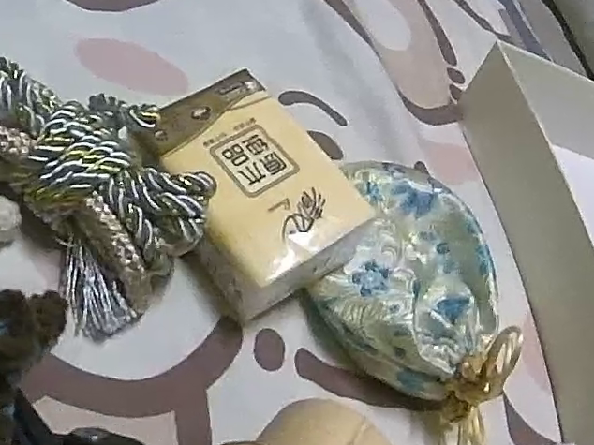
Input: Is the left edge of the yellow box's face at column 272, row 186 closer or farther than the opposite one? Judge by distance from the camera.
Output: closer
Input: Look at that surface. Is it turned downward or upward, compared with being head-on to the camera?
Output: up
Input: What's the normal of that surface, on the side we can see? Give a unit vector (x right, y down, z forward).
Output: [0.26, -0.54, -0.80]
